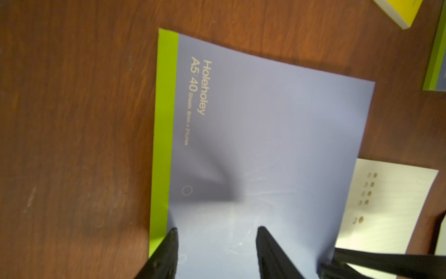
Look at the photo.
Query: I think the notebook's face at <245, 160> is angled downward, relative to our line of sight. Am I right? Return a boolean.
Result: True
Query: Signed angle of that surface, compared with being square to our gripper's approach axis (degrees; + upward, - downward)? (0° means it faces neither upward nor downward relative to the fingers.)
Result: 16
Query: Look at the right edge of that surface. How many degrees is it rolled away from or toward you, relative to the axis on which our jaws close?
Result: 17 degrees away
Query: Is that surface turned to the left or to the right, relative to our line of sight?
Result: Right
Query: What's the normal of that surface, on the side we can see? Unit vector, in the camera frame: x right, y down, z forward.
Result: x=0.32, y=0.16, z=-0.93
